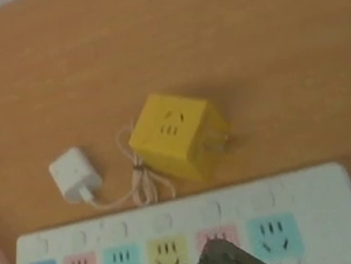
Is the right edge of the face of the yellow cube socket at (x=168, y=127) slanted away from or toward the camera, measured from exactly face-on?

Toward.

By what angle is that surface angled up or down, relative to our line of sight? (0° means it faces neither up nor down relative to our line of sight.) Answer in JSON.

{"direction": "up", "degrees": 30}

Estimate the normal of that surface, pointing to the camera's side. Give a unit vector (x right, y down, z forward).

x=-0.36, y=-0.46, z=-0.81

